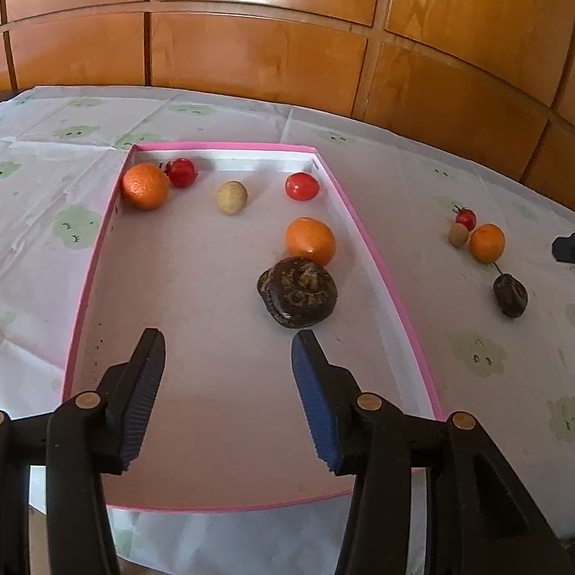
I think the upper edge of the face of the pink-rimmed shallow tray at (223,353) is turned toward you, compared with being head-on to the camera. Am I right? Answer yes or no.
No
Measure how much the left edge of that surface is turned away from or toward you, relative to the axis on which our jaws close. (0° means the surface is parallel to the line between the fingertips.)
Toward by 3°
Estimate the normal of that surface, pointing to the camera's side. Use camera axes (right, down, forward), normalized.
x=0.20, y=-0.62, z=-0.76
